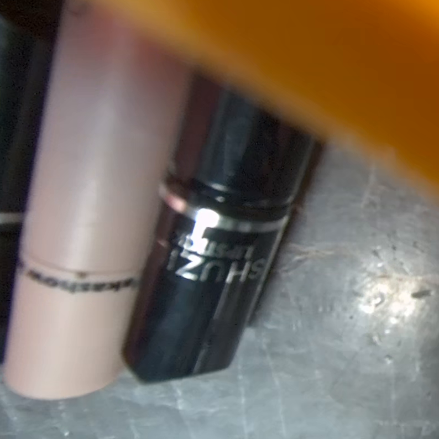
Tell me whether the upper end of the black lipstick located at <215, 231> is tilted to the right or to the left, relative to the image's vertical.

to the right

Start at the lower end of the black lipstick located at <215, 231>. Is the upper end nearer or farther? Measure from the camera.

nearer

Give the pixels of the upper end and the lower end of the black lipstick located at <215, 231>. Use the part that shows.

<256, 98> and <168, 381>

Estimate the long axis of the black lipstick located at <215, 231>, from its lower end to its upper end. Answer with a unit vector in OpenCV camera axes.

(0.23, -0.87, -0.43)

